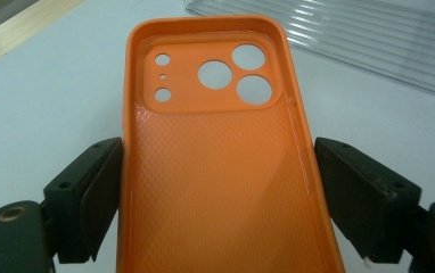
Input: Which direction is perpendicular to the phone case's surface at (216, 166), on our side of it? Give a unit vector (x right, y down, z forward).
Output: (0.09, -0.36, -0.93)
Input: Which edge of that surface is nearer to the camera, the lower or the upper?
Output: Lower.
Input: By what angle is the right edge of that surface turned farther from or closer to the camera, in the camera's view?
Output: 5° farther.
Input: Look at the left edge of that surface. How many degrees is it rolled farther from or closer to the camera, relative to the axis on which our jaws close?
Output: 0°.
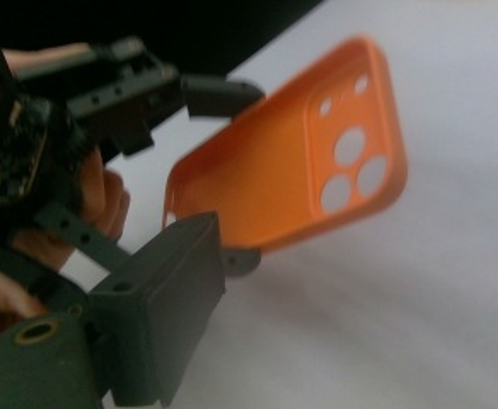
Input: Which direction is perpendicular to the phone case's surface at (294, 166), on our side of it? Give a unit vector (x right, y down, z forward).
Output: (-0.78, -0.25, -0.58)
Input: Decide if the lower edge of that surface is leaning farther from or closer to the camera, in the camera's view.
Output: Closer.
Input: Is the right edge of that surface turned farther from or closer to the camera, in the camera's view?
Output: Closer.
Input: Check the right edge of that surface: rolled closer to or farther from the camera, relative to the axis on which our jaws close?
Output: Closer.
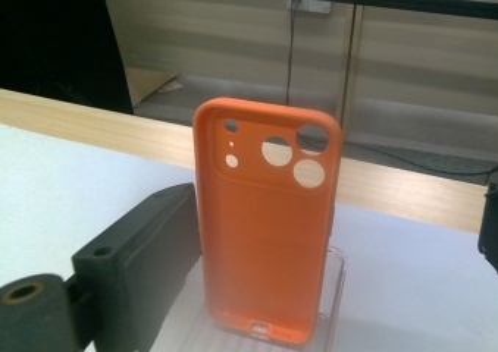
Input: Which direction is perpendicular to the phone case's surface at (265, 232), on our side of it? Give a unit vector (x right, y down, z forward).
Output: (-0.37, 0.39, -0.85)
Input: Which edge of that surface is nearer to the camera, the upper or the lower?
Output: Upper.
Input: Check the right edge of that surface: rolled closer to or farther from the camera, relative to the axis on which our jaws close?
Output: Closer.
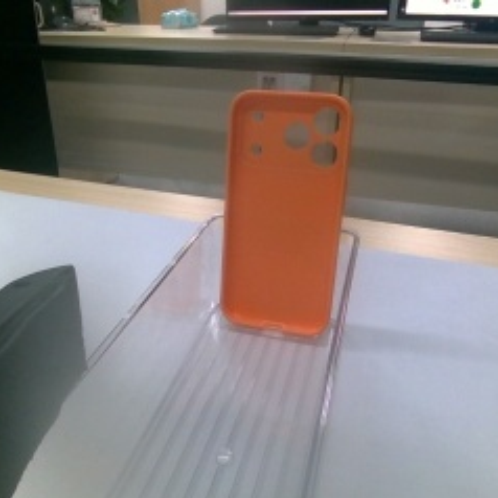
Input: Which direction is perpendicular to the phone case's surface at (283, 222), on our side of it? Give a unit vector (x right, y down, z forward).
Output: (-0.26, 0.23, -0.94)
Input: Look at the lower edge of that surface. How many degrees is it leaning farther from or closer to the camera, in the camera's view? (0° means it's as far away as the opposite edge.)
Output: 10° farther.
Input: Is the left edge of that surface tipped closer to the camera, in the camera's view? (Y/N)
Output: N
